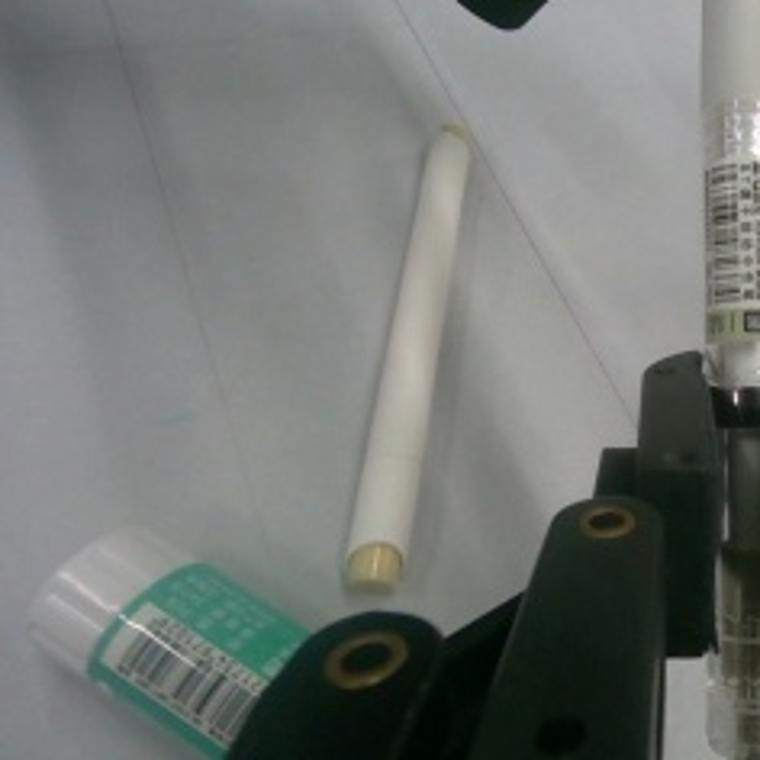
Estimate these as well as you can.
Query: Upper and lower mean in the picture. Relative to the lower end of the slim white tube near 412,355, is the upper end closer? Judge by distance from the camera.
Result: nope
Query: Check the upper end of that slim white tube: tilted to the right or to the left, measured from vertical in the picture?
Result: right
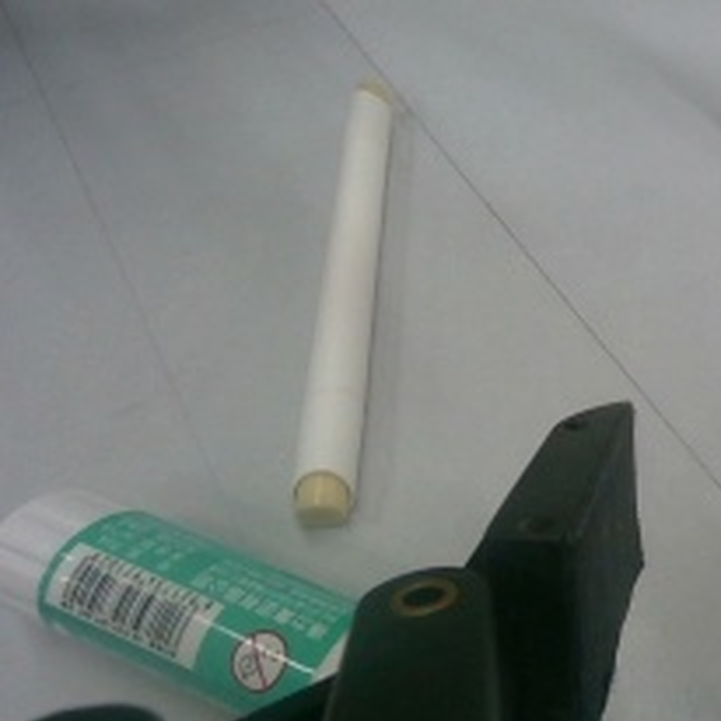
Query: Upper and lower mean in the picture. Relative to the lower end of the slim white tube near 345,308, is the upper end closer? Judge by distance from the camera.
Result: nope
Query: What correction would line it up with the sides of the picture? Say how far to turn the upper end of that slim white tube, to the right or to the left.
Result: turn it 6 deg left
